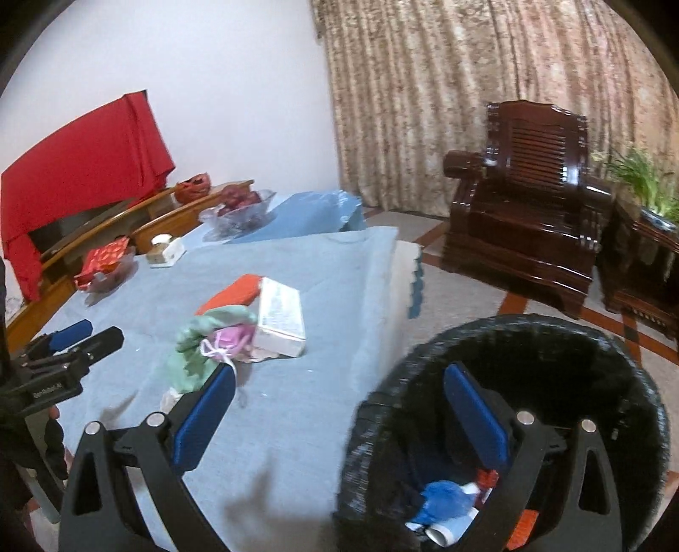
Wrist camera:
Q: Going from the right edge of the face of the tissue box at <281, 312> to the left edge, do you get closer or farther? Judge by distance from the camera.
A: closer
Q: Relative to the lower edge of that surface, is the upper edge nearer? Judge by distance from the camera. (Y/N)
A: N
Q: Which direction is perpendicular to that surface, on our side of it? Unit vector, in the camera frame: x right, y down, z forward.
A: (0.43, -0.82, -0.38)
